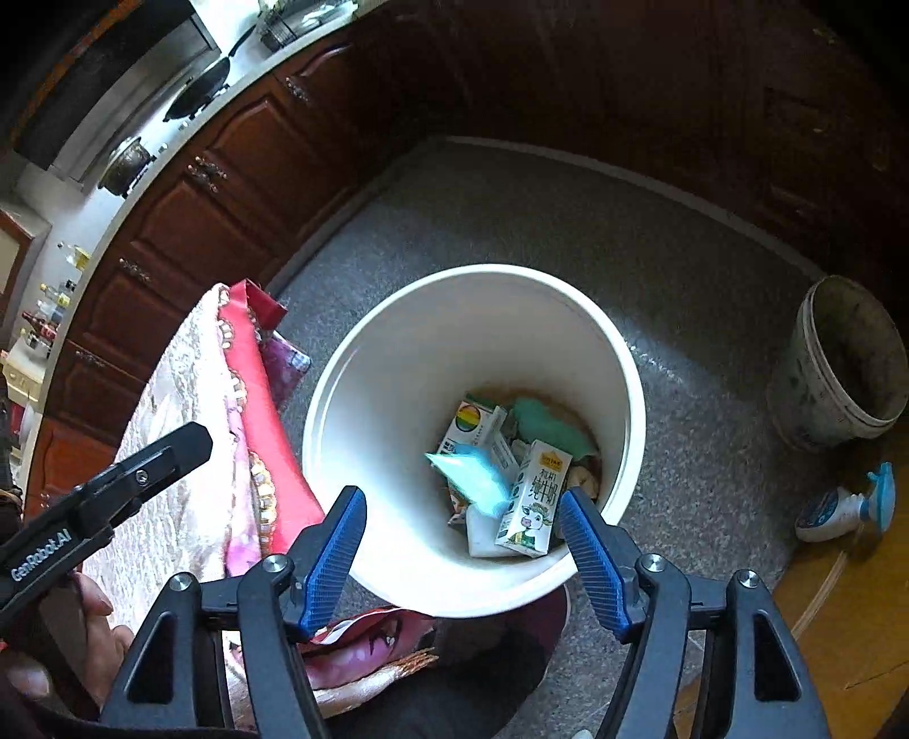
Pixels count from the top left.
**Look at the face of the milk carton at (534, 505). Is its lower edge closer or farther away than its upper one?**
Closer

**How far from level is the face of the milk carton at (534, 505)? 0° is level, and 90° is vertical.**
35 degrees

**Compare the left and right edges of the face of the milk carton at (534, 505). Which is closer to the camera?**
The left edge

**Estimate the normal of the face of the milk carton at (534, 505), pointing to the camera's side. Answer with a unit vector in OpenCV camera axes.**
x=0.17, y=-0.62, z=-0.77

